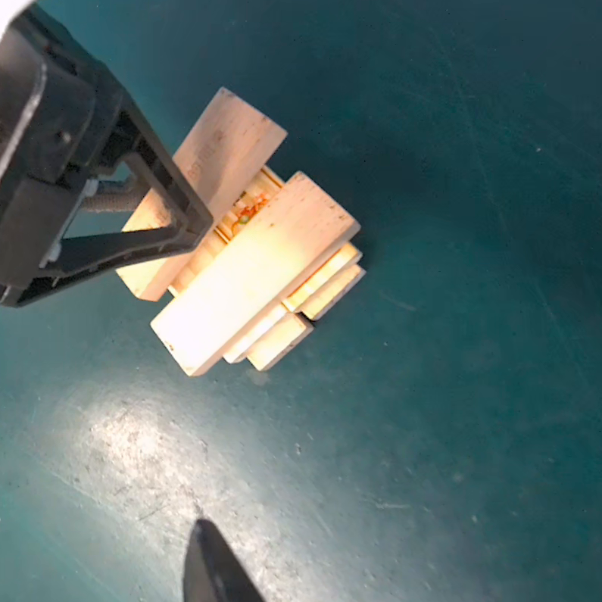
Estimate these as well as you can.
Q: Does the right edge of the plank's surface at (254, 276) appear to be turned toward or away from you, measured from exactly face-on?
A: Toward.
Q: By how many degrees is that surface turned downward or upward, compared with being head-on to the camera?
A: Up by 4 degrees.
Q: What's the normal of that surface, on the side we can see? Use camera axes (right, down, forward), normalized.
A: x=-0.16, y=-0.02, z=-0.99
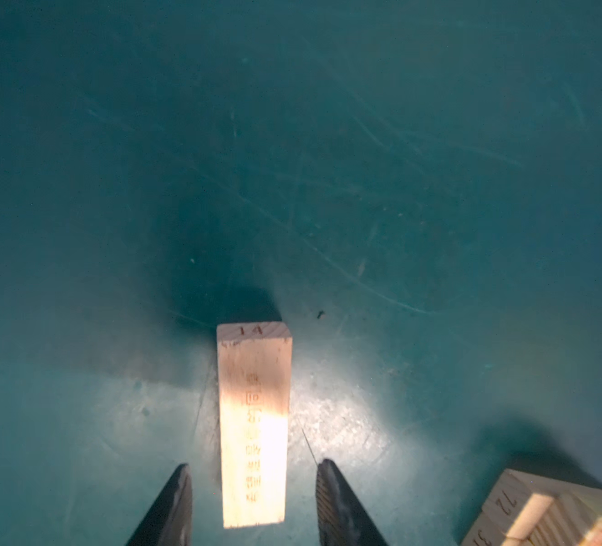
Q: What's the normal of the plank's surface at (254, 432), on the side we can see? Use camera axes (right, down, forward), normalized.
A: x=0.27, y=0.21, z=-0.94
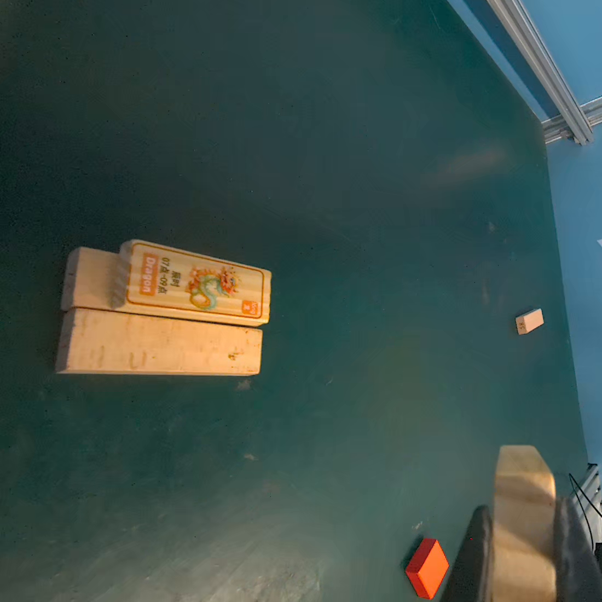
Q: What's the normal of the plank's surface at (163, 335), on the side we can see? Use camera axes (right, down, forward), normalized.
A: x=0.51, y=-0.14, z=-0.85
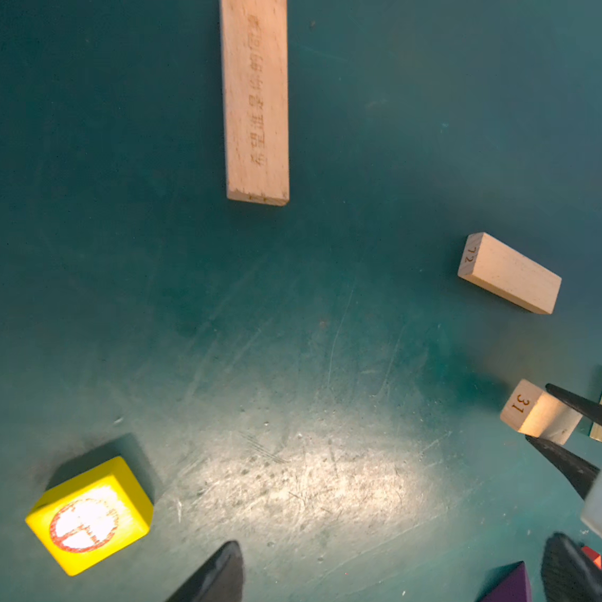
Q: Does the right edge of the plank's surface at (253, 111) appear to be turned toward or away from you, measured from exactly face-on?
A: Away.
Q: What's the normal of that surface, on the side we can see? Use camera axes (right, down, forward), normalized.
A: x=0.27, y=0.07, z=-0.96
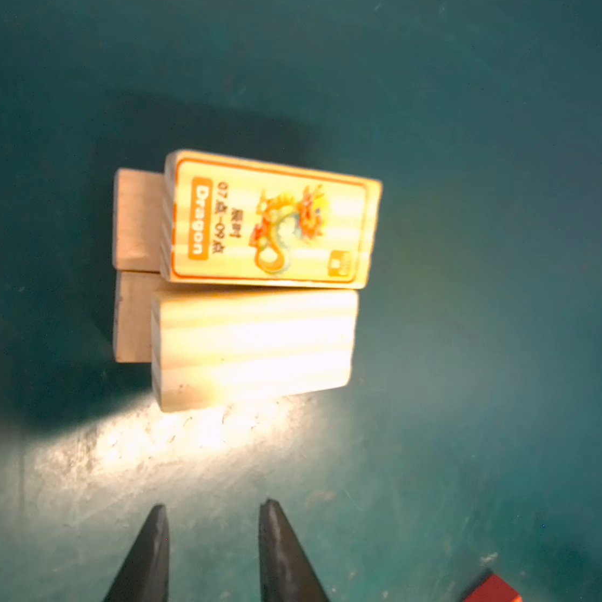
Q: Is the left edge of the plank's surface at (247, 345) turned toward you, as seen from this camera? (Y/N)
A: Y
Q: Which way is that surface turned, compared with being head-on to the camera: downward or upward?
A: Down.
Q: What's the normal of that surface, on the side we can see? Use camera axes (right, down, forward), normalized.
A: x=0.54, y=0.16, z=-0.82
